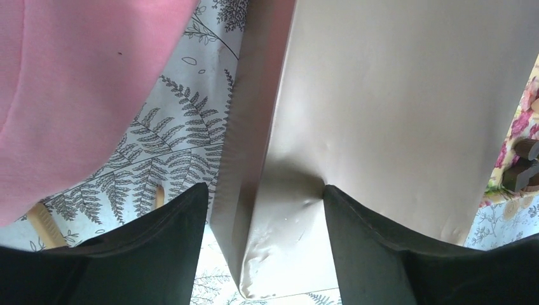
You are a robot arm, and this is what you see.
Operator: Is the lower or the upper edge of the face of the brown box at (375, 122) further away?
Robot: the lower edge
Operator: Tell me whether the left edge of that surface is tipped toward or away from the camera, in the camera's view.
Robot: toward the camera
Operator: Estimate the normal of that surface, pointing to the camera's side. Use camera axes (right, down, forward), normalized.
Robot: [0.39, 0.27, -0.88]
